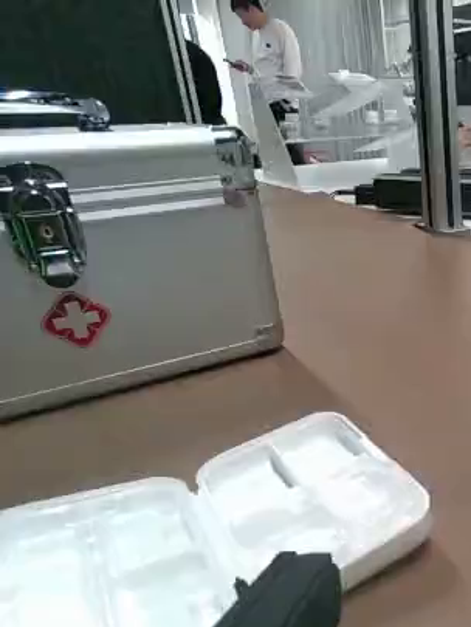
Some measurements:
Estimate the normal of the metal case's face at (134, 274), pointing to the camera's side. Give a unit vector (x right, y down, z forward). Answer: (0.28, 0.25, -0.93)
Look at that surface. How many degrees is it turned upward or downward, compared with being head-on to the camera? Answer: downward by 12°
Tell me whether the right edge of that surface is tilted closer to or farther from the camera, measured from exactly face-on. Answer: farther from the camera
